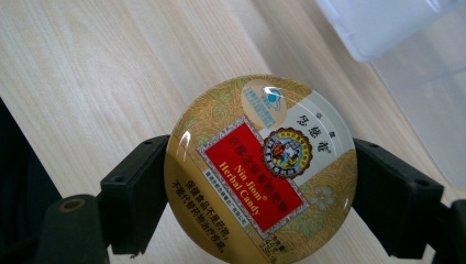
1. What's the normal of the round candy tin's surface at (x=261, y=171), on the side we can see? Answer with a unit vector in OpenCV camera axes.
x=0.01, y=0.00, z=-1.00
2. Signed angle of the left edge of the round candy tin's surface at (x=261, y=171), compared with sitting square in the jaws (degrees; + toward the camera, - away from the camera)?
0
